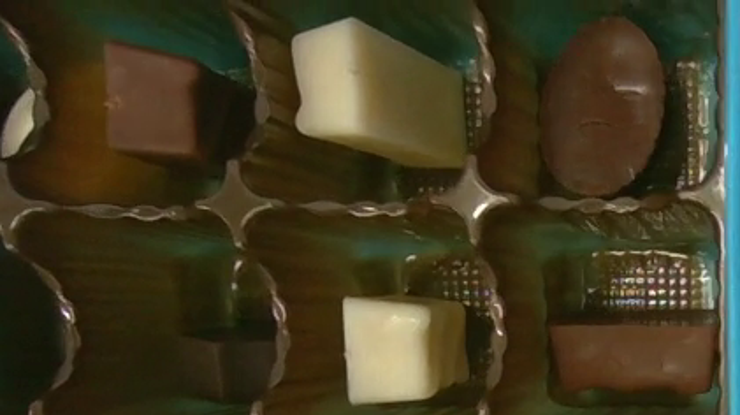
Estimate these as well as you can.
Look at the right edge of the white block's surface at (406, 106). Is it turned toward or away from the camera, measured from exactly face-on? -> Away
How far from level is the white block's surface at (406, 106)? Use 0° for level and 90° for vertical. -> 73°
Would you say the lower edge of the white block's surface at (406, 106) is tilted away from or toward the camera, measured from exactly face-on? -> Toward
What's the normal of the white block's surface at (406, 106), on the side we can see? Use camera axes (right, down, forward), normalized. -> x=0.72, y=-0.11, z=-0.69
